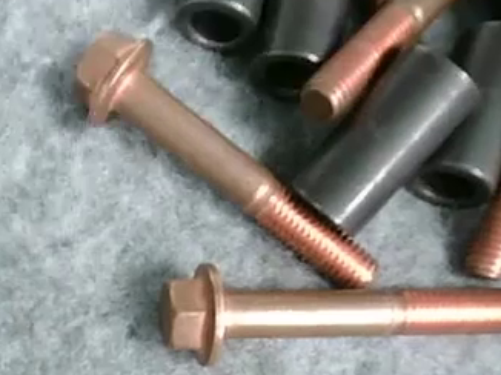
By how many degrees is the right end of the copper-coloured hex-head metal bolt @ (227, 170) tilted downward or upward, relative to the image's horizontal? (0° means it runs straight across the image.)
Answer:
39 deg downward
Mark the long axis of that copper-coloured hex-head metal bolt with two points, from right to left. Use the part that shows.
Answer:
(368, 284) and (84, 53)
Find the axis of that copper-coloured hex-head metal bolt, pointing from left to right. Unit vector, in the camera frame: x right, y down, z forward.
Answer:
(0.78, 0.63, 0.01)
